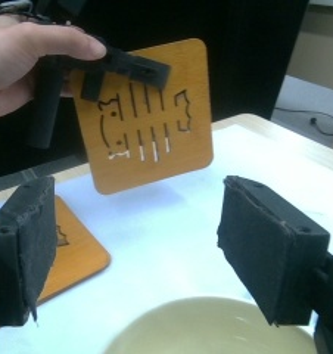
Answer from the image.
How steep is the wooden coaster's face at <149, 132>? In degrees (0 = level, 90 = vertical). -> 79°
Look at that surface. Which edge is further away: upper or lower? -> lower
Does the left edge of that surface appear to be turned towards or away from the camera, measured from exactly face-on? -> towards
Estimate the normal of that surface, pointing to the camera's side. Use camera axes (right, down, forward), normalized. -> (0.33, 0.40, -0.86)
